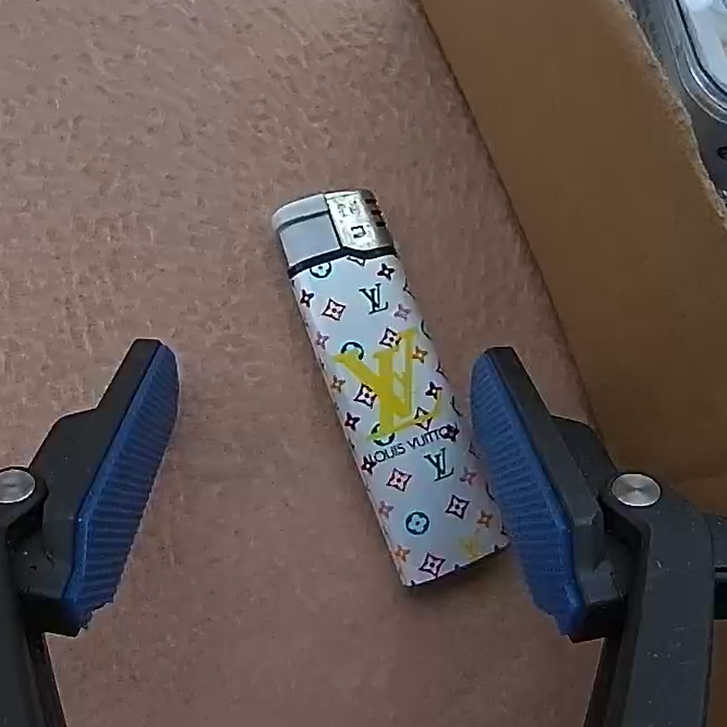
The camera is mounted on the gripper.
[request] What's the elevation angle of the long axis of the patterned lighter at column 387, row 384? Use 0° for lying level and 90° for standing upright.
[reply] 0°.
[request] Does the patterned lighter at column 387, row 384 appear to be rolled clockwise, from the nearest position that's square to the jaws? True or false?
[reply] False.
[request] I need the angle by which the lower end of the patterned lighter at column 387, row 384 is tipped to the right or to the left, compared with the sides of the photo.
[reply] Right by 20°.
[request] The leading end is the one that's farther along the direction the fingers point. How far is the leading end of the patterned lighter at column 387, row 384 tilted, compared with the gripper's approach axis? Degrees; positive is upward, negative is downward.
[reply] 48
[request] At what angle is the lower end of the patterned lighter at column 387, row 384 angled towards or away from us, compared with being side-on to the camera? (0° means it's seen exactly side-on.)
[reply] Towards by 7°.
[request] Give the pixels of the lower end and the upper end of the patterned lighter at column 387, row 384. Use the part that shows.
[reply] column 458, row 574 and column 316, row 192
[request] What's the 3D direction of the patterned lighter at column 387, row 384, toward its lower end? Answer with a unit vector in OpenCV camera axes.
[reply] [0.34, 0.93, -0.15]
